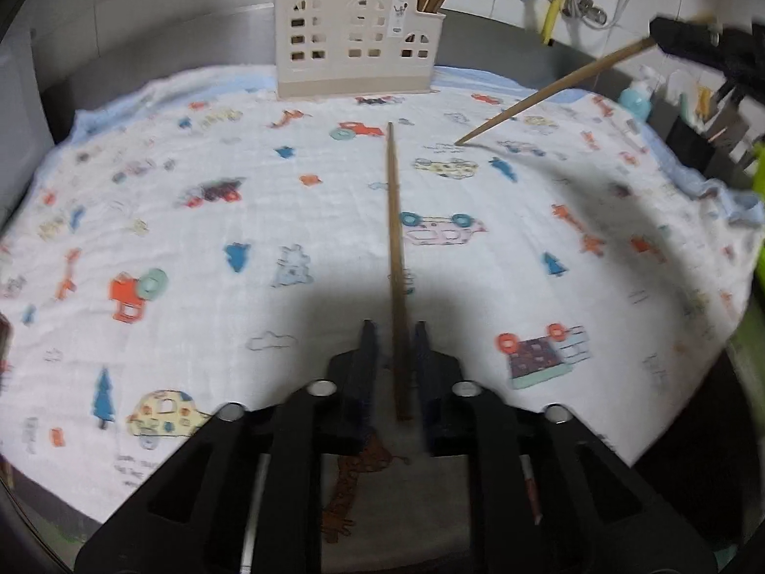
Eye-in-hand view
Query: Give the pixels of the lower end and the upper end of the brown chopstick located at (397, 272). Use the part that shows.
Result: (404, 421) and (389, 122)
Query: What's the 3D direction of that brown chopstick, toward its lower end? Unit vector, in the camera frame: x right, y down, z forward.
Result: (0.01, 0.83, -0.56)
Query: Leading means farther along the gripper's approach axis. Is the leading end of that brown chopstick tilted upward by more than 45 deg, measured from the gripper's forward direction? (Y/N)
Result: N
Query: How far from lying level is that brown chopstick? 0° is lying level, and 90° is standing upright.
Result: 0 deg
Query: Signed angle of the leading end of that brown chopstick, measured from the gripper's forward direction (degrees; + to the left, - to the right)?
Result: 2
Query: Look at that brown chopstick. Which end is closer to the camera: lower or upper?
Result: lower
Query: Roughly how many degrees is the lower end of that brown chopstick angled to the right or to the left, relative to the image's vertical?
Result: right by 3 deg
